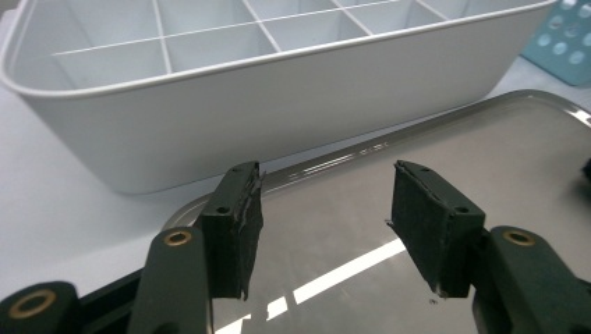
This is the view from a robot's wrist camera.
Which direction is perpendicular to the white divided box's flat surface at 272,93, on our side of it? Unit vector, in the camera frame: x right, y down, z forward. (0.36, 0.76, -0.54)
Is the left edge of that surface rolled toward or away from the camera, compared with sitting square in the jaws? Toward
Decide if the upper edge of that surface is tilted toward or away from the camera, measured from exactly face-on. Toward
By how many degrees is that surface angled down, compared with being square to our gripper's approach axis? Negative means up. 37
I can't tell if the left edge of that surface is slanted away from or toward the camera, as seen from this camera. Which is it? Toward
